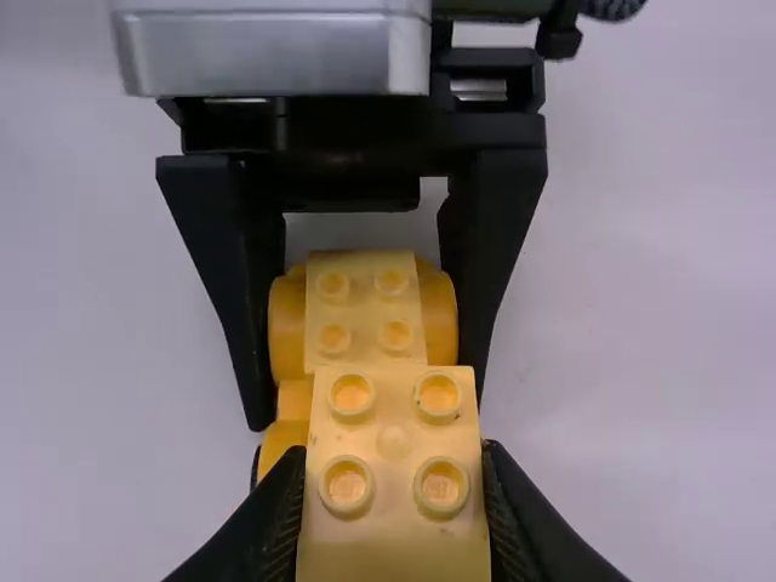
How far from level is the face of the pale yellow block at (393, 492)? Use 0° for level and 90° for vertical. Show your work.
Normal (right, down, forward): x=0.02, y=-0.56, z=-0.83
Up: x=0.04, y=-0.55, z=-0.83
Result: 1°.
